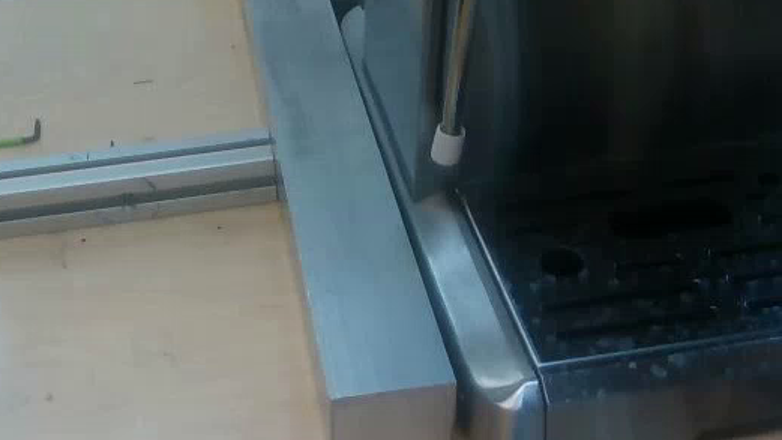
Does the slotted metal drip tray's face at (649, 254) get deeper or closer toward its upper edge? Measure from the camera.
deeper

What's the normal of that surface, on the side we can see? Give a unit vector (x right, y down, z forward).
(0.03, -0.75, -0.66)

